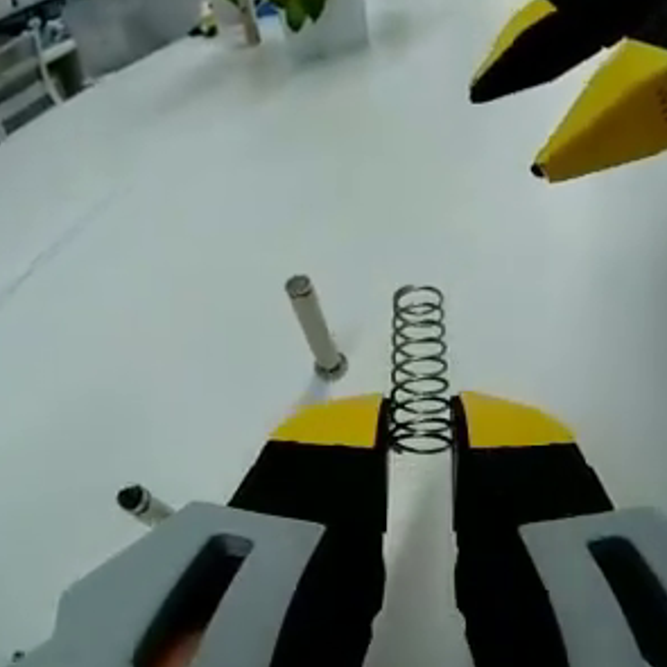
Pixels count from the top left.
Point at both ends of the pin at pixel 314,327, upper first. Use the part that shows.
294,275 and 336,378
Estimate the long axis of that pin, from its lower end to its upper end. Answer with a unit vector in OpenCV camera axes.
x=-0.24, y=-0.65, z=-0.72
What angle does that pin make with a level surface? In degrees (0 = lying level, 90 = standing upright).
90°.
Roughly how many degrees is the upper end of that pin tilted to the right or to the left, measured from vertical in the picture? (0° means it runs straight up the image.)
22° left.
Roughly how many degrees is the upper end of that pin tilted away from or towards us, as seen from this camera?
45° towards.
